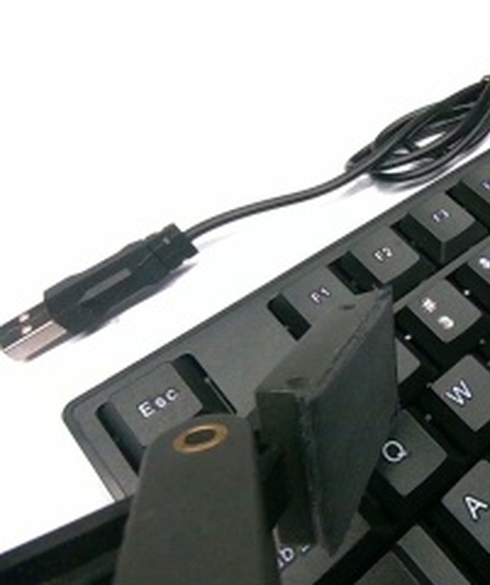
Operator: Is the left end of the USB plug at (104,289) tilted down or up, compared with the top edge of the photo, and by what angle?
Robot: 31 degrees down
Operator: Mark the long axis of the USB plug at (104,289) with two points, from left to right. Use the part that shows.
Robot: (4,350) and (186,238)
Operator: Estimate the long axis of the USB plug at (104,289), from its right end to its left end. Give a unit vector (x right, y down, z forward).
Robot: x=-0.79, y=0.61, z=-0.01
